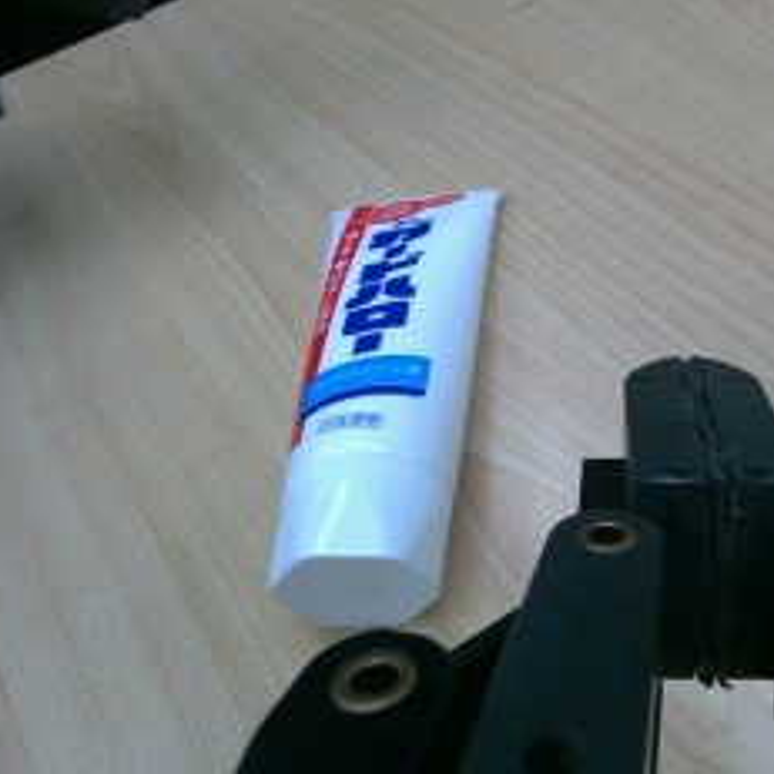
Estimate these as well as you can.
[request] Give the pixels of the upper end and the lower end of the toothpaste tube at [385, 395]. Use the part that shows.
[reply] [419, 174] and [351, 626]
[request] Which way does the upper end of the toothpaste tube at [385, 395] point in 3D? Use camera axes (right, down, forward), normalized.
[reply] [0.11, -0.78, 0.61]
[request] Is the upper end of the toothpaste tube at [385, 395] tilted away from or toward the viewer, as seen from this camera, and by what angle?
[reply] 41° away from the viewer.
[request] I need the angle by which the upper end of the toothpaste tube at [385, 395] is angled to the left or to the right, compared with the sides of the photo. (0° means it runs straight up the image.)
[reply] 9° to the right.
